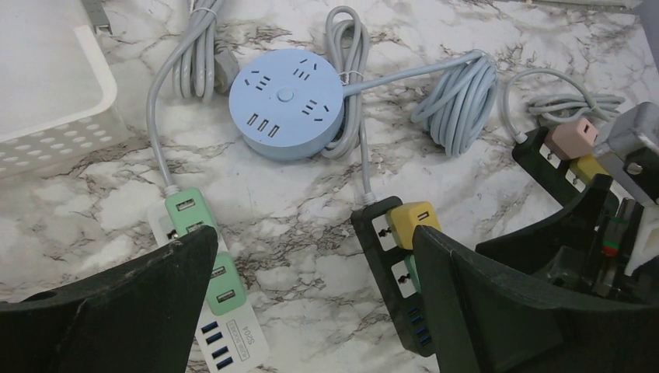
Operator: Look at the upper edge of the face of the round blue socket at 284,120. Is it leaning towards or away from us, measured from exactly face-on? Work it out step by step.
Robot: Normal (right, down, forward): [-0.04, -0.33, -0.94]
Result: Away from us.
